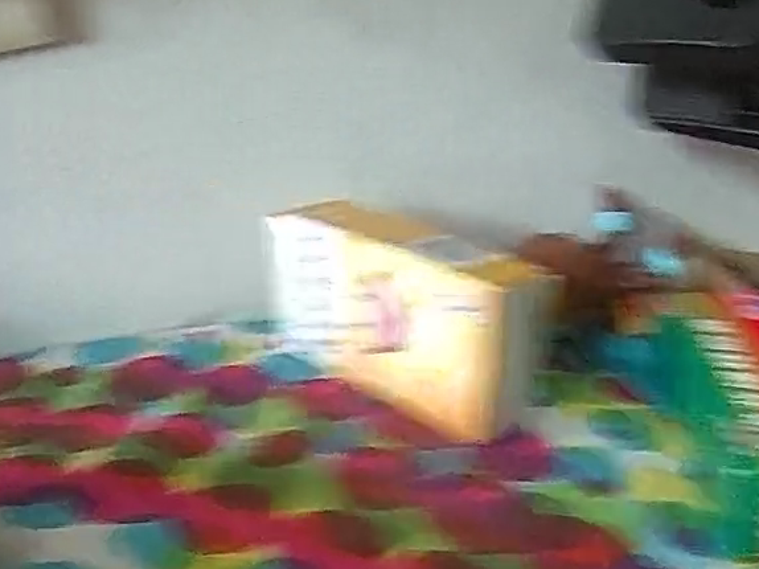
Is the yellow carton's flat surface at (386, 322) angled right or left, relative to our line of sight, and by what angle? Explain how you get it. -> Normal (right, down, forward): (-0.67, 0.24, -0.70)
Result: 44° left
